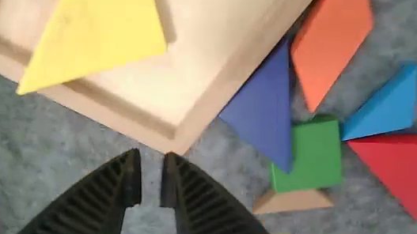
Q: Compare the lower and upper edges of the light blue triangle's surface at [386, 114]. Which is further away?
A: lower
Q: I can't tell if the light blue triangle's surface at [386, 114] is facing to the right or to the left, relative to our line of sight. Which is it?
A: right
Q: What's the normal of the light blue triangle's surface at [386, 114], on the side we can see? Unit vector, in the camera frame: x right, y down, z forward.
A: (0.08, 0.53, -0.84)
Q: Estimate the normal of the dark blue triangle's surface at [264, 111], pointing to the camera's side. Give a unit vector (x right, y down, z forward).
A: (-0.07, 0.34, -0.94)
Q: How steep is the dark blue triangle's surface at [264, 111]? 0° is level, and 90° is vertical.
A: 15°
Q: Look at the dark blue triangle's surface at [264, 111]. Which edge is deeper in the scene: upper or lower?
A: lower
